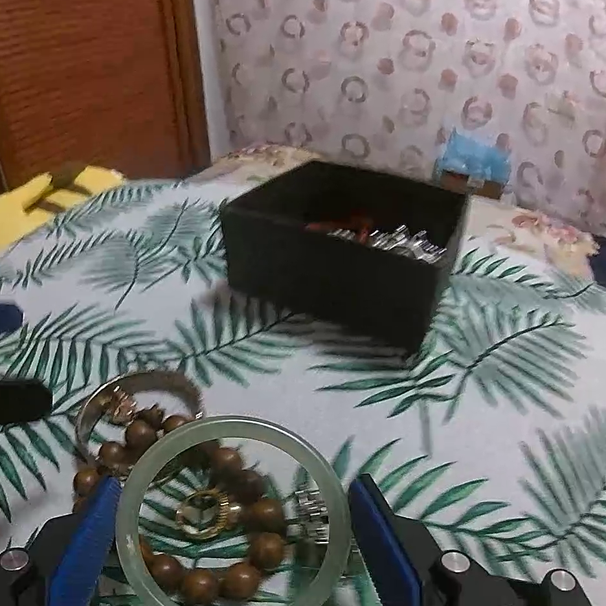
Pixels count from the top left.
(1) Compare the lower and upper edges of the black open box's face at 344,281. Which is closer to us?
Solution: Upper.
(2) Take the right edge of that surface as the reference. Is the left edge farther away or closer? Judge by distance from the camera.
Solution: Farther away.
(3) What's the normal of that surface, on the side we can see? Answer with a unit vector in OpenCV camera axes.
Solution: [-0.47, 0.53, -0.71]
